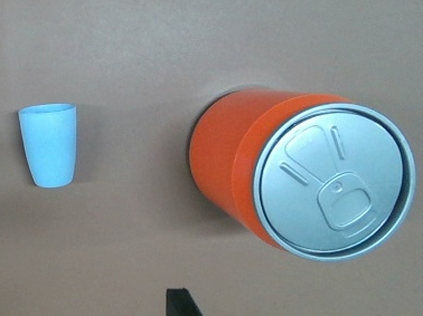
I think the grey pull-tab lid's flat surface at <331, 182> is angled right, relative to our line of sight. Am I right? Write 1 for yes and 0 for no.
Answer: 1
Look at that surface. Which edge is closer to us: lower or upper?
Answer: Upper.
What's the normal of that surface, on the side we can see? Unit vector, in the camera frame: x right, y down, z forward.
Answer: (0.33, 0.19, -0.93)
